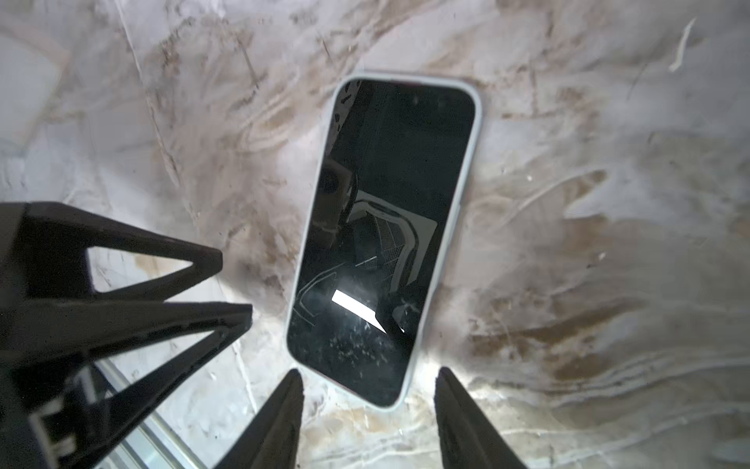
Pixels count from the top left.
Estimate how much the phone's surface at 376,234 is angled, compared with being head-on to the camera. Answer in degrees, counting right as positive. -19
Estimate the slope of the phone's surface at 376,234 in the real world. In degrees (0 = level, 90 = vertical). 1 degree
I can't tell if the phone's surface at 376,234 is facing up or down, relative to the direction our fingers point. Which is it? Up
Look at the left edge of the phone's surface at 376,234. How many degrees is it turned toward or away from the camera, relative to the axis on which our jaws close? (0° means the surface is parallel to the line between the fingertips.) 21 degrees away from the camera
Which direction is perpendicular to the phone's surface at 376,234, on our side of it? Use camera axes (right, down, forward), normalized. [-0.34, 0.02, -0.94]
